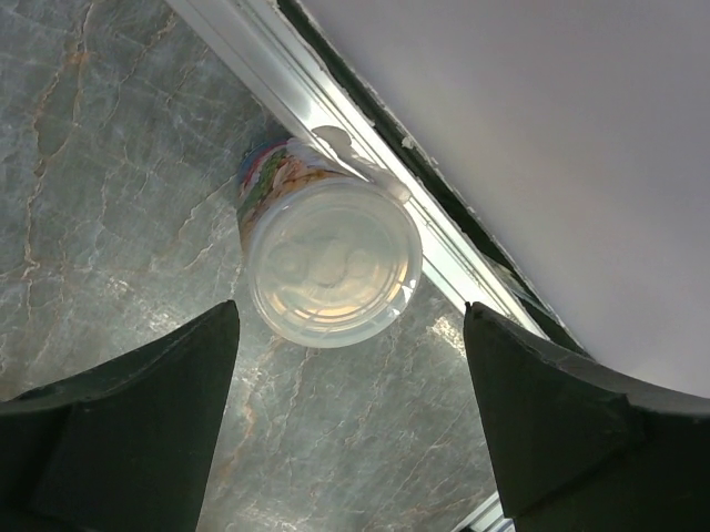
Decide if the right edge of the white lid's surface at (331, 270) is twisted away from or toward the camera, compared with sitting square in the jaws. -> away from the camera
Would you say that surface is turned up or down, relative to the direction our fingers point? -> up
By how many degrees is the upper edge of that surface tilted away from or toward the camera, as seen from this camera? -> toward the camera by 24°
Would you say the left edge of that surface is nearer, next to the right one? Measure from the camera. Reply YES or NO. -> YES
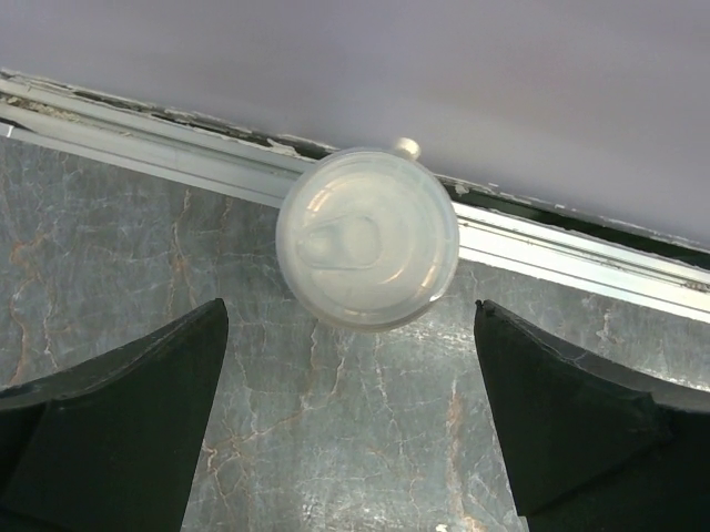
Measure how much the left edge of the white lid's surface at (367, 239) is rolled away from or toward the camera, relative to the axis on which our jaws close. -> toward the camera by 5°
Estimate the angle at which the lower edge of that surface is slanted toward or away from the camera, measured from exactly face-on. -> toward the camera by 4°
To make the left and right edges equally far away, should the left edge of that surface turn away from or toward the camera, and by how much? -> turn it away from the camera by 7°
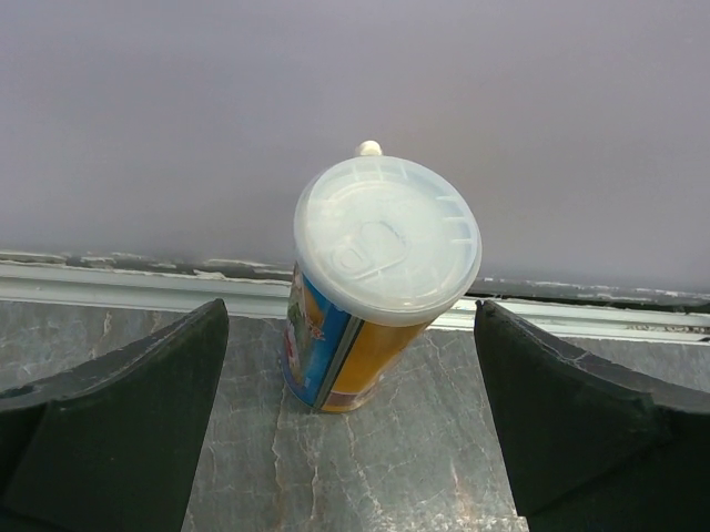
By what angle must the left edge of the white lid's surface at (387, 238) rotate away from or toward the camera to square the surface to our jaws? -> turn it away from the camera by 9°
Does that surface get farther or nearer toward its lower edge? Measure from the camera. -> nearer
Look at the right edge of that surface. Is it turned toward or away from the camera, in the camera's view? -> away from the camera
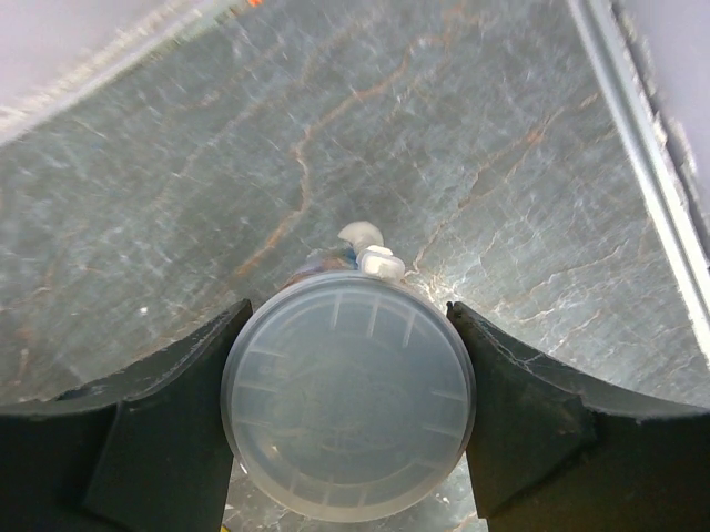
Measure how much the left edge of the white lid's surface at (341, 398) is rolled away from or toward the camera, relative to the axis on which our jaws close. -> toward the camera by 1°
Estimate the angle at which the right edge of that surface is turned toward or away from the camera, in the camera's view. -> 0°
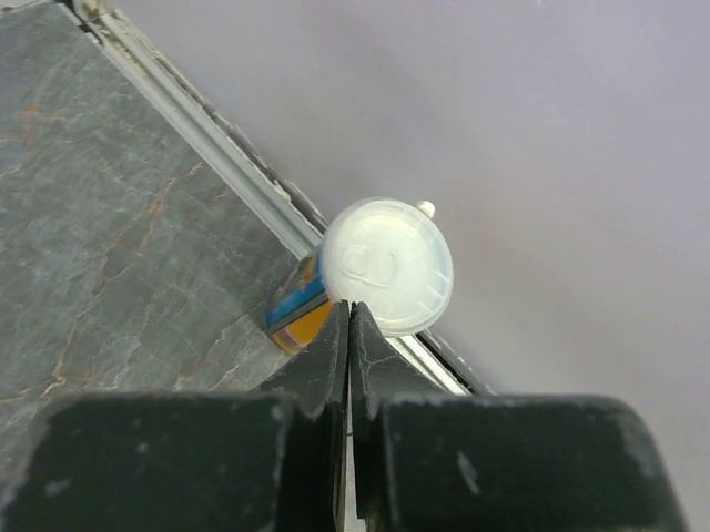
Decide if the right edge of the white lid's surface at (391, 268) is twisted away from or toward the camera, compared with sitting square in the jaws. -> away from the camera
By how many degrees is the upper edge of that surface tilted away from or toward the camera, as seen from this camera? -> away from the camera by 16°
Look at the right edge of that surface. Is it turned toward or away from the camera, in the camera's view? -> away from the camera
